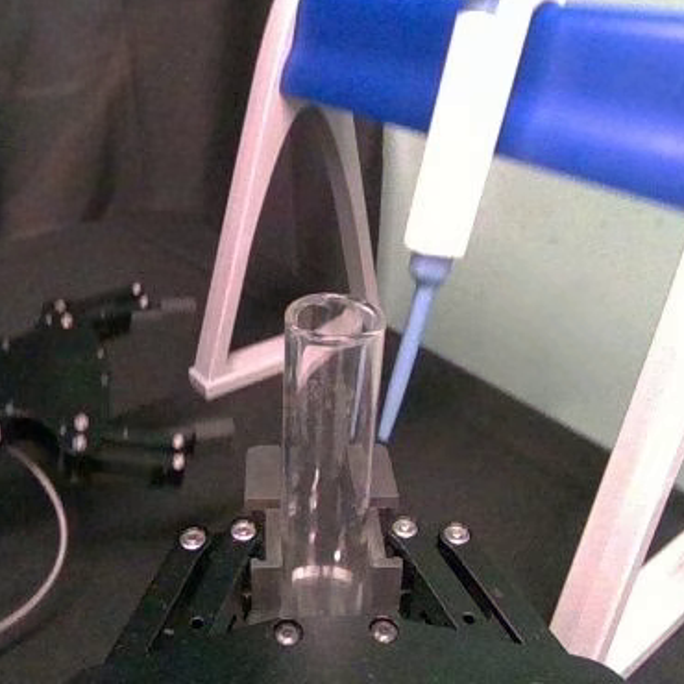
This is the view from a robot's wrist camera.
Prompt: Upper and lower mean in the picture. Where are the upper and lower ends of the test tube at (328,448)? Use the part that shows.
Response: (328,294) and (327,618)

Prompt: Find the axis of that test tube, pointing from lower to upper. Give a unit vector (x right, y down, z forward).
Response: x=0.01, y=-0.93, z=-0.38

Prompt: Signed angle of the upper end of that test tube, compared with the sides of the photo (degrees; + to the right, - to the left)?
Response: 0

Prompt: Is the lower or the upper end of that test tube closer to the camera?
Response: upper

